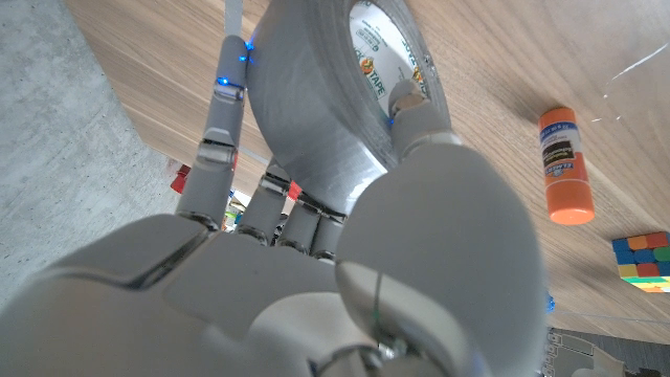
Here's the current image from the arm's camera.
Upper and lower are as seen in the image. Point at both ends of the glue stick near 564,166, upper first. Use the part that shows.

554,109 and 574,224

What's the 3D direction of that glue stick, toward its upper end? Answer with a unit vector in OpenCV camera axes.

(0.27, -0.85, 0.45)

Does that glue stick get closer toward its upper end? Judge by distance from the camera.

no

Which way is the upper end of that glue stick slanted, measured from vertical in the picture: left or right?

left

